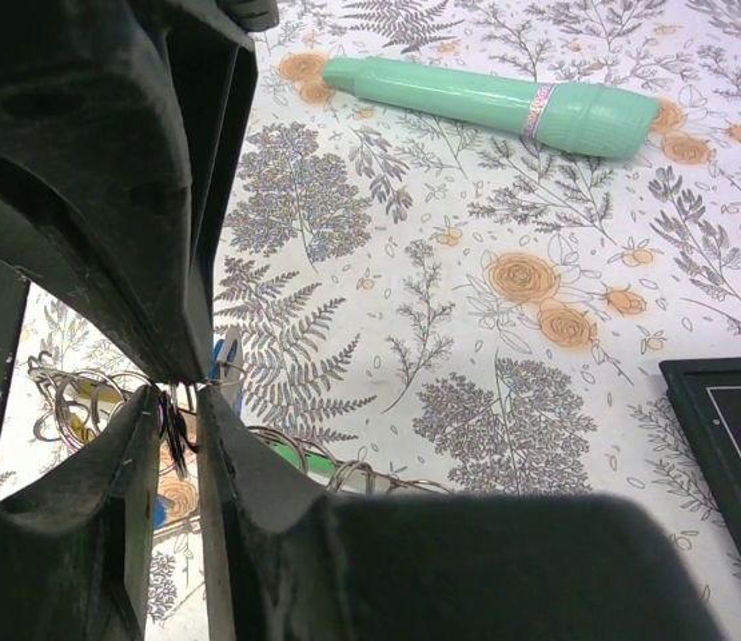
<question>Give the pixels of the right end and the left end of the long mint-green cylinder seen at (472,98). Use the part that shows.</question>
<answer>(646,134) and (324,67)</answer>
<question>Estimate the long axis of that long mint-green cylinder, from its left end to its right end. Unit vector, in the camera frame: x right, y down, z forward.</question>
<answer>(0.86, 0.41, -0.29)</answer>
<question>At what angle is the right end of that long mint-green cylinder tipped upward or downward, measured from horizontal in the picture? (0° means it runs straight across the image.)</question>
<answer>Down by 12 deg.</answer>
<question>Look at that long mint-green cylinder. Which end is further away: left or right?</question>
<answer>Left.</answer>
